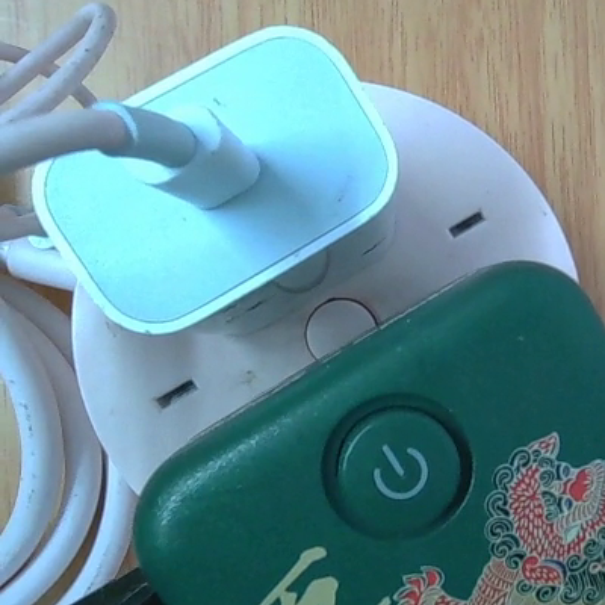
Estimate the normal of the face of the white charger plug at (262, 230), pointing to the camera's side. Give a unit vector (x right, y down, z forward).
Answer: [-0.16, -0.07, -0.98]
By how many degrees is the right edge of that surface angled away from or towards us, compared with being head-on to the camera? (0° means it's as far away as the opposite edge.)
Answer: 13° towards
